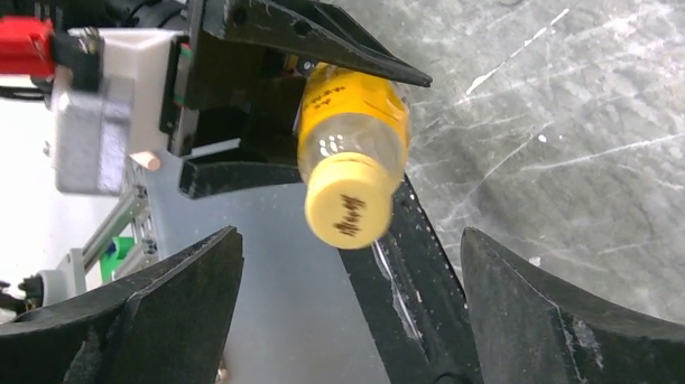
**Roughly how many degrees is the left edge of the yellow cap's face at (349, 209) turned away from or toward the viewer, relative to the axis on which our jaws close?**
Away by 1°.

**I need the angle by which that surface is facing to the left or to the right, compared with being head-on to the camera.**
Left by 4°.

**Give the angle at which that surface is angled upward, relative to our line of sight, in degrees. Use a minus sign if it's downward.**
-26

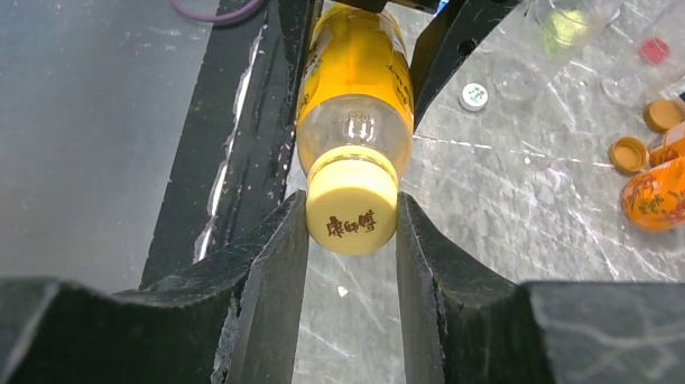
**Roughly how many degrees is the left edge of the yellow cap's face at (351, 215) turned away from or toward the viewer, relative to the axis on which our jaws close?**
Toward by 3°.

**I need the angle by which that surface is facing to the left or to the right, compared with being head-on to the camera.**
Right by 1°.

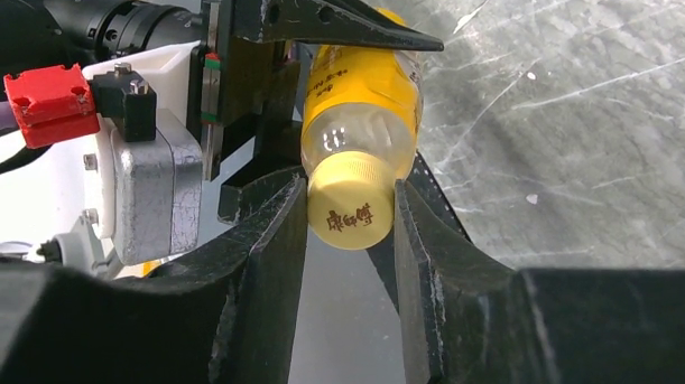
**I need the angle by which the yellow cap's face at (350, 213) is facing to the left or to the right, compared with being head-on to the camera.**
Left by 11°.

